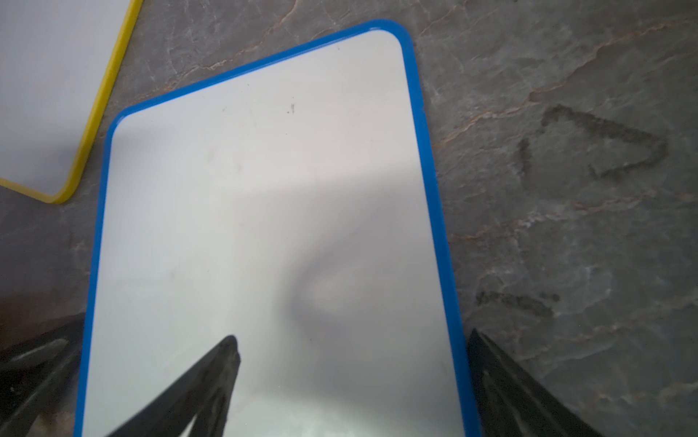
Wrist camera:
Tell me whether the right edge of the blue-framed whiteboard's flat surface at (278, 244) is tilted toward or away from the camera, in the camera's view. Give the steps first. Normal (right, down, forward): x=-0.28, y=-0.16, z=-0.95
Result: toward
